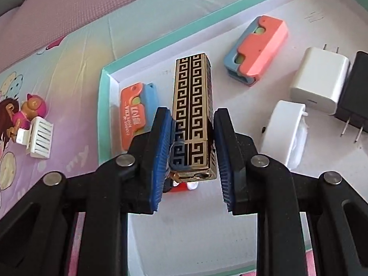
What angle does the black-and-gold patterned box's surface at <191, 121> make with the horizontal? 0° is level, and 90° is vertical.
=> 9 degrees
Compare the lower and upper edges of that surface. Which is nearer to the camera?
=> the lower edge
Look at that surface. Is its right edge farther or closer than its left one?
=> closer
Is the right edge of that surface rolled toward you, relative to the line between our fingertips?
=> yes
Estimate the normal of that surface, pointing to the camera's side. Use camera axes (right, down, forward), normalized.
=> x=-0.29, y=-0.45, z=-0.84
